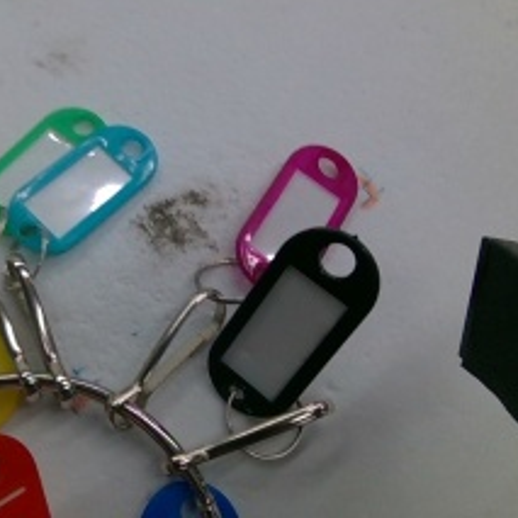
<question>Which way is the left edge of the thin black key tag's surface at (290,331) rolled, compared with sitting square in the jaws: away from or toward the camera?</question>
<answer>away from the camera</answer>
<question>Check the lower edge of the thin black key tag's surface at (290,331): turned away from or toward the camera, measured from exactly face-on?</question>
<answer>away from the camera</answer>
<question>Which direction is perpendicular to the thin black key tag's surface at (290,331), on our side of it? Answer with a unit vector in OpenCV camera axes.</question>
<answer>(-0.29, 0.20, -0.94)</answer>
